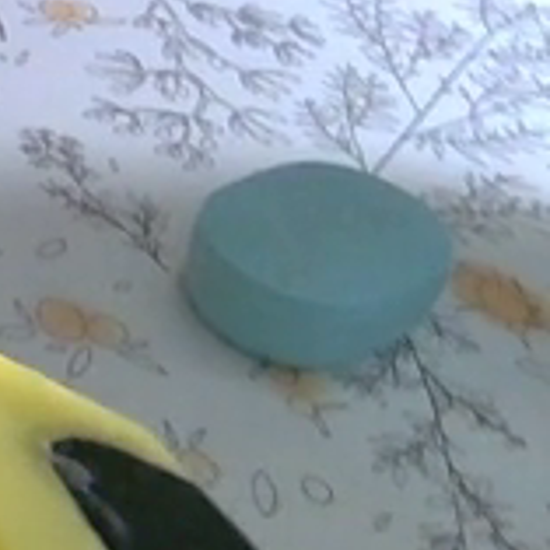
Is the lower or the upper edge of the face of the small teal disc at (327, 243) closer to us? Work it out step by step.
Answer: Normal (right, down, forward): x=0.28, y=-0.72, z=-0.64
Result: Lower
